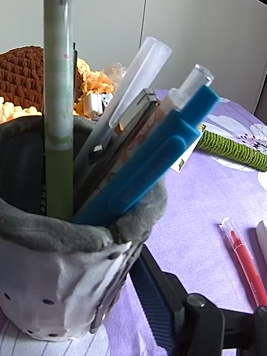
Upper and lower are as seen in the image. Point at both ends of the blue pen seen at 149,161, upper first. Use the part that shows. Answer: 212,91 and 81,229
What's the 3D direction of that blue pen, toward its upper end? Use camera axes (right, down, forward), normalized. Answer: (0.63, -0.63, -0.45)
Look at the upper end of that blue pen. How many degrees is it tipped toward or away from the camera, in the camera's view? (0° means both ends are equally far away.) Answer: Toward by 25 deg.
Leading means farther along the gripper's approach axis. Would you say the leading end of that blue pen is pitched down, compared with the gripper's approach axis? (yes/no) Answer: Yes.
